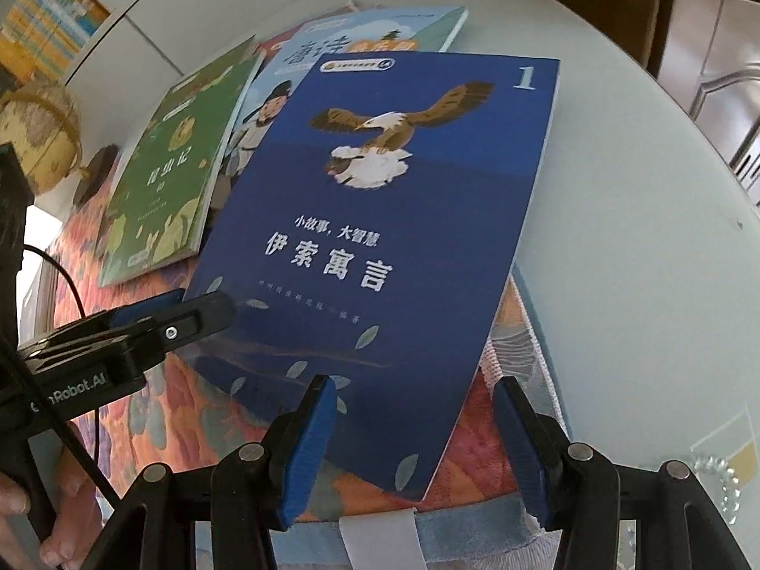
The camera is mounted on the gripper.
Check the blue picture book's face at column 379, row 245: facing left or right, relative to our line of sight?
left

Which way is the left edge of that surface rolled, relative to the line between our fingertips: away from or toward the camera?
away

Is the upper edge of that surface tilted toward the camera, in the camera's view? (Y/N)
N

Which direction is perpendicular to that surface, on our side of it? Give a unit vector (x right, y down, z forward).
x=-0.34, y=-0.28, z=-0.90

